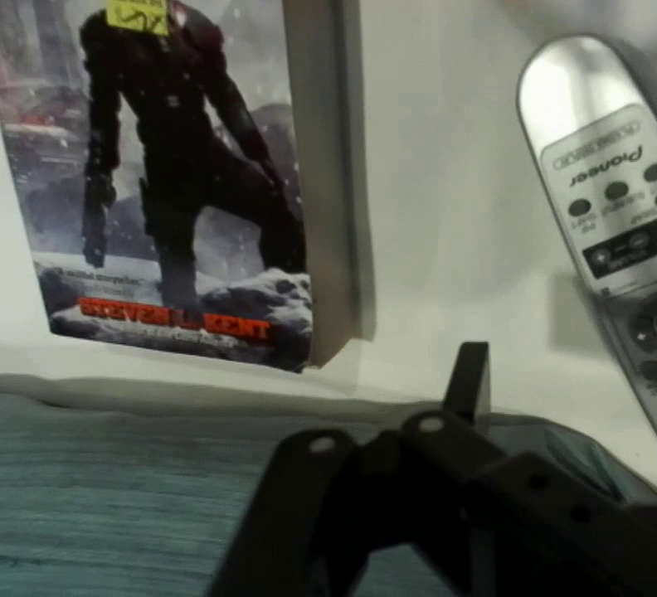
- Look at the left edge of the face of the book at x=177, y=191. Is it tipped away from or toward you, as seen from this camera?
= away
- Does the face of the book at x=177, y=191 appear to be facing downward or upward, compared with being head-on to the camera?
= down
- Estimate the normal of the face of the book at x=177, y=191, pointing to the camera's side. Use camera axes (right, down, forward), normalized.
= [-0.47, 0.34, -0.81]
